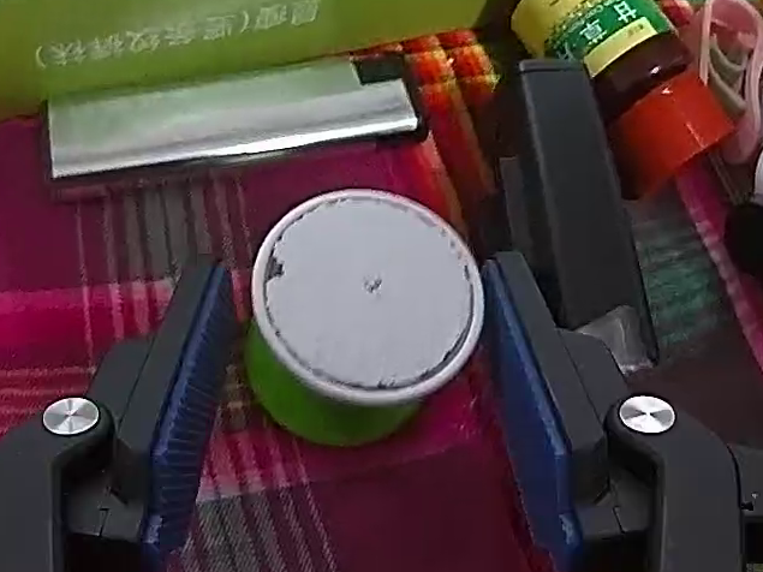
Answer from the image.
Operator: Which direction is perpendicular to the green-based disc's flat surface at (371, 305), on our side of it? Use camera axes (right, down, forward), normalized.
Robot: x=0.21, y=-0.39, z=-0.90
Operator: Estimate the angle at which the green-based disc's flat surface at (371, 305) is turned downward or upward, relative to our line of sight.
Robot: upward by 22 degrees
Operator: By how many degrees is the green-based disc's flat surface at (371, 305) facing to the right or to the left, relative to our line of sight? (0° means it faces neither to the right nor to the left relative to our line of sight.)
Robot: to the right by 12 degrees
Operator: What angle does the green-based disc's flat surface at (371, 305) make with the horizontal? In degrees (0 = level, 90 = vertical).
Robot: 1 degree
